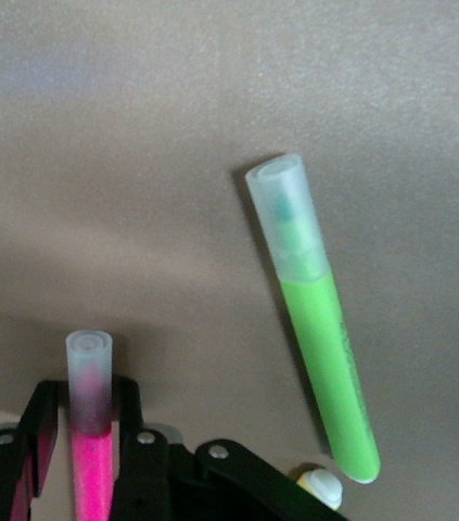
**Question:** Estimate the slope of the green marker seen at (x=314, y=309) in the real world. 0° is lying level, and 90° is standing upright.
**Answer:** 2 degrees.

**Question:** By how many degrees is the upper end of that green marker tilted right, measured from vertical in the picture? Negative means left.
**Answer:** -16

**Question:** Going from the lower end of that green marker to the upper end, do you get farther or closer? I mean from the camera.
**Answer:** Closer.

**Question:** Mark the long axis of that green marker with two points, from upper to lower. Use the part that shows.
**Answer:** (x=271, y=159) and (x=364, y=483)

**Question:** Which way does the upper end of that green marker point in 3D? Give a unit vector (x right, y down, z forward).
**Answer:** x=-0.30, y=-0.85, z=-0.43

